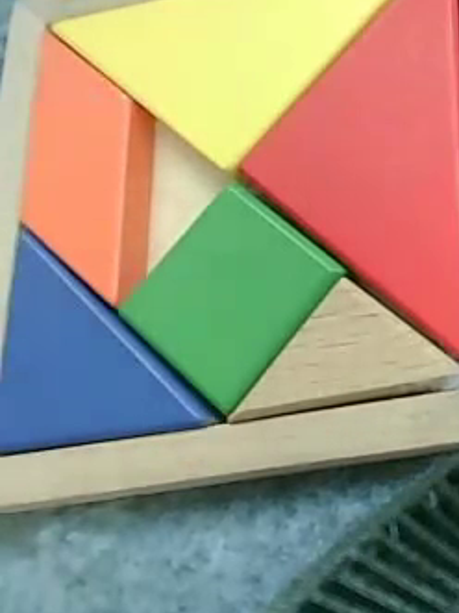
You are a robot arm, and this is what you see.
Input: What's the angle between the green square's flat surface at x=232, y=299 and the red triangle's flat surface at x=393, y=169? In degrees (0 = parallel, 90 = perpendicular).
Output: 2 degrees
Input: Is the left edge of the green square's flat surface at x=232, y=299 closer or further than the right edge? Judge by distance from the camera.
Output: further
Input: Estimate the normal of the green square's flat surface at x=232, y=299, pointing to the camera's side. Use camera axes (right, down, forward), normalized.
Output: [-0.56, -0.26, -0.78]
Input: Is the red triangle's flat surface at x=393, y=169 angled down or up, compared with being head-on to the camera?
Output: up
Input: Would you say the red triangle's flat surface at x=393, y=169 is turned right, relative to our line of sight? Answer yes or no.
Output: no
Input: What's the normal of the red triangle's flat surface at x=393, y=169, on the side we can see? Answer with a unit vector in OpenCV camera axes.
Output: [-0.54, -0.28, -0.80]
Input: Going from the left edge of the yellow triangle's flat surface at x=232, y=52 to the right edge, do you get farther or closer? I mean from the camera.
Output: closer
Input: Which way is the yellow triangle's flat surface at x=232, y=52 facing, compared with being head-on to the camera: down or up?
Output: up
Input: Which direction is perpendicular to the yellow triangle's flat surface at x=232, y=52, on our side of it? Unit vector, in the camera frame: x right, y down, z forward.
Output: [-0.55, -0.30, -0.78]
